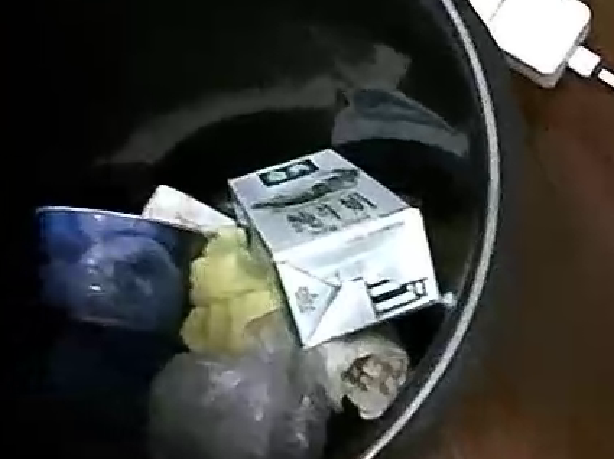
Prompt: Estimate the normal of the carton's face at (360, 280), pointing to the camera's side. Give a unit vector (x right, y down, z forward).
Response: x=0.17, y=0.23, z=-0.96

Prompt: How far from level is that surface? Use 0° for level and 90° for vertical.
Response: 36 degrees.

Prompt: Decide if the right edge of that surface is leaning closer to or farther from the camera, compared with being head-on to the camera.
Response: Farther.

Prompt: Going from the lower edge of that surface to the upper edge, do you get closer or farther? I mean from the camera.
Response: Closer.

